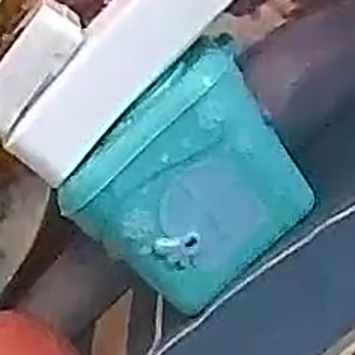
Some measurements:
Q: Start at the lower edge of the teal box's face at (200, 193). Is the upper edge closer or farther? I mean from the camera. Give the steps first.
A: Normal (right, down, forward): x=0.17, y=0.30, z=-0.94
Result: Closer
